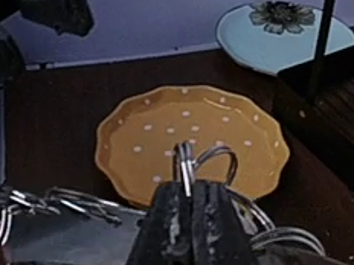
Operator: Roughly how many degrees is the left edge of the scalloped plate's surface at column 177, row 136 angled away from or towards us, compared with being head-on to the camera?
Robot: 2 deg towards
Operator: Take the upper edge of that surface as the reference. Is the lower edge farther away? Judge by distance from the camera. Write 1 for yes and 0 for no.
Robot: 0
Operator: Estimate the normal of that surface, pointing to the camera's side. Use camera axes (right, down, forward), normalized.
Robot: x=0.02, y=-0.73, z=-0.68
